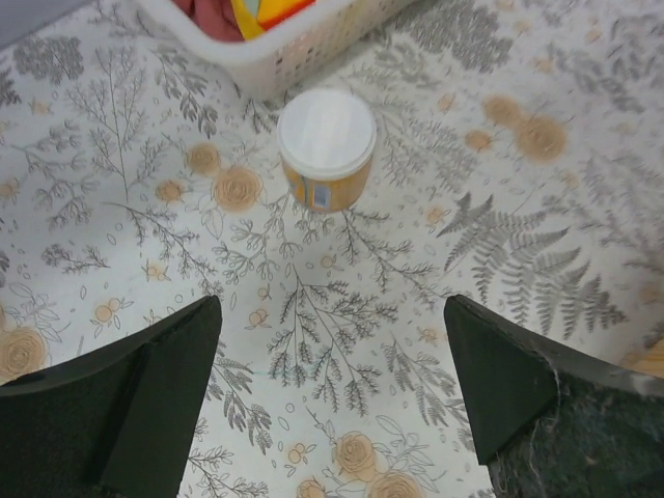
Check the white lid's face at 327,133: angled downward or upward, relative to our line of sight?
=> upward
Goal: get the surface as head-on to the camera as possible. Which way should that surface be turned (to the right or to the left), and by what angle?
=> 0°
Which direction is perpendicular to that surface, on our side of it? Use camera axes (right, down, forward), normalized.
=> (0.01, -0.29, -0.96)
